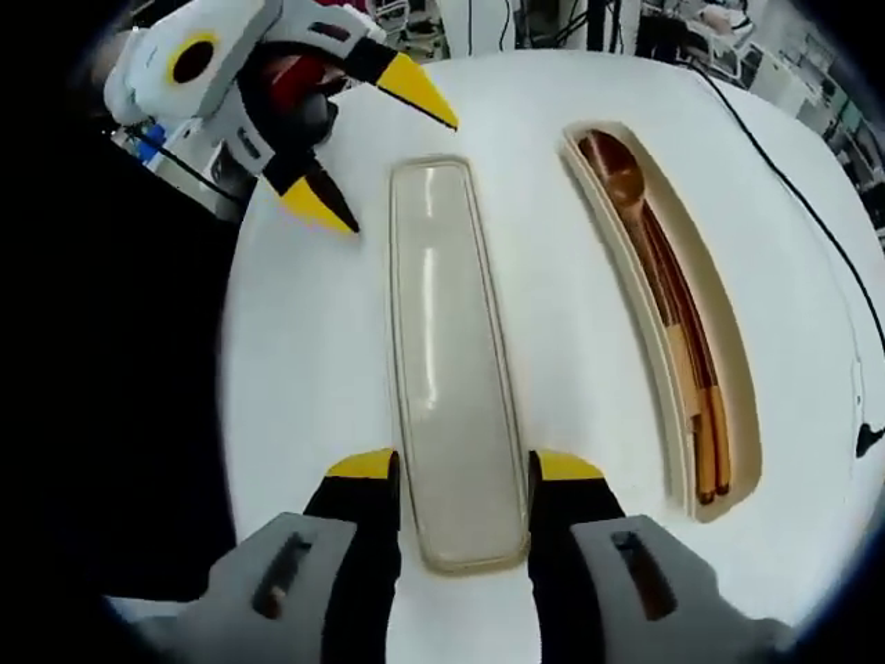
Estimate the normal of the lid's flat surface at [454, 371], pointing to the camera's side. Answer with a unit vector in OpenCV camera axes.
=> x=-0.21, y=-0.28, z=-0.94
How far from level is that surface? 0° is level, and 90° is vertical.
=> 2 degrees.
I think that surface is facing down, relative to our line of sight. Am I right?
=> Nope.
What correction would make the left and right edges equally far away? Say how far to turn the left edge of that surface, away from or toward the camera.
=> Turn it toward the camera by 10 degrees.
